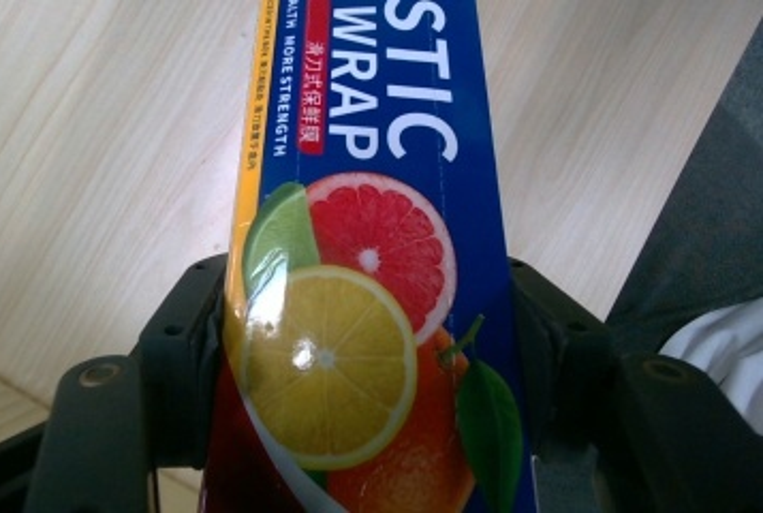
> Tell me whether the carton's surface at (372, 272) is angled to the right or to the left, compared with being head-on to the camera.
right
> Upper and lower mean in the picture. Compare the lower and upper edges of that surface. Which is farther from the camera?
upper
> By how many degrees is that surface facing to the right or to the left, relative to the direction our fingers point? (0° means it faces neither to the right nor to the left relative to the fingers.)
right by 3 deg
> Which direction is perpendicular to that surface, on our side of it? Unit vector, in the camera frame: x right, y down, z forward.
(0.19, -0.33, -0.93)
